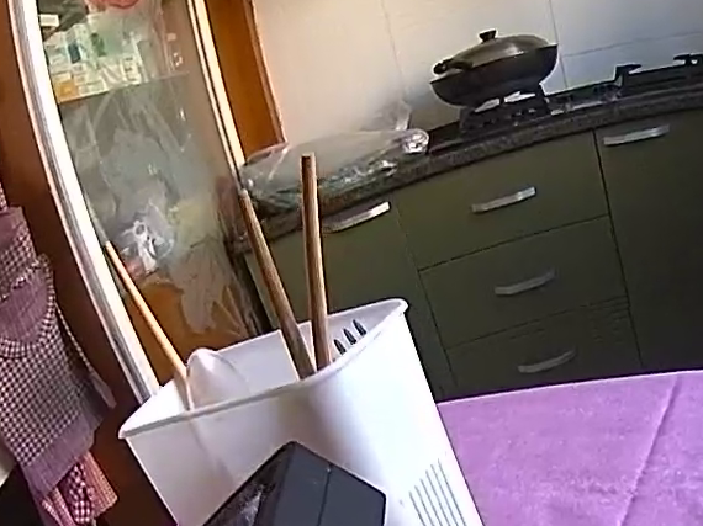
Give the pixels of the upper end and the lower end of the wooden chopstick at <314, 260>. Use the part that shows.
<309, 152> and <325, 369>
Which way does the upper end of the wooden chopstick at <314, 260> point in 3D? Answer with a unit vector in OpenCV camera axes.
x=-0.11, y=-0.92, z=-0.38
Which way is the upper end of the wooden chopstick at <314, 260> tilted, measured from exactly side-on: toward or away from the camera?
Toward.
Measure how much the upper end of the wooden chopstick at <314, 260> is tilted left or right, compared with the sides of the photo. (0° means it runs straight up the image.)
4° left.
